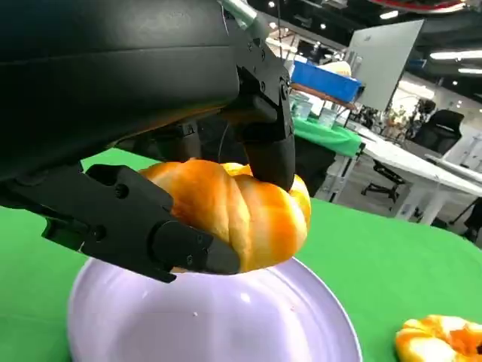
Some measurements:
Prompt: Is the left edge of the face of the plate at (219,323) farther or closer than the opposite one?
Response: closer

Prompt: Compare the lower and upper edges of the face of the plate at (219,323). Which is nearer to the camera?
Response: the lower edge

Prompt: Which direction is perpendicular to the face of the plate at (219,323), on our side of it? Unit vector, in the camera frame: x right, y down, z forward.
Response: (0.29, -0.90, -0.34)

